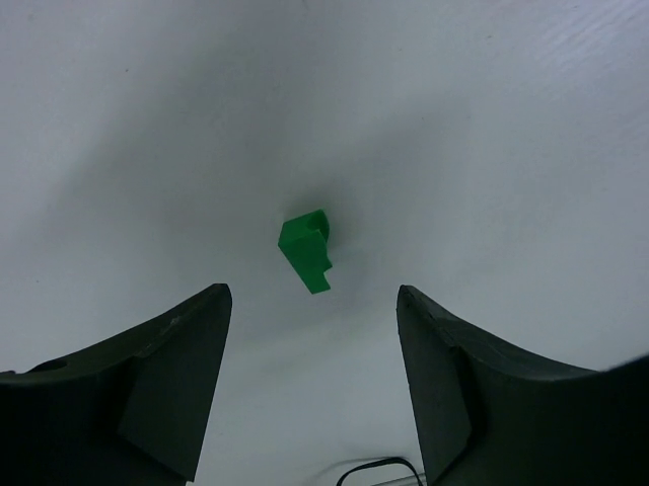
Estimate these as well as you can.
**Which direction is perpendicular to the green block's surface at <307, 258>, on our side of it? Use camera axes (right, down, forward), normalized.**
(-0.03, 0.63, -0.78)

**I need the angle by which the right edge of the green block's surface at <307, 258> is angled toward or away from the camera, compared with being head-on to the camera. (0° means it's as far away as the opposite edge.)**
5 degrees toward the camera

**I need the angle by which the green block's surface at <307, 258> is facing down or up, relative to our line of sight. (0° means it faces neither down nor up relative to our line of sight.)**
41 degrees down

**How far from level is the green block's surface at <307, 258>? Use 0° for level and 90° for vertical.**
3 degrees

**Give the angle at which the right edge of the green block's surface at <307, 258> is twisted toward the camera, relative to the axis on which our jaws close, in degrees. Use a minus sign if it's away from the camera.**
1

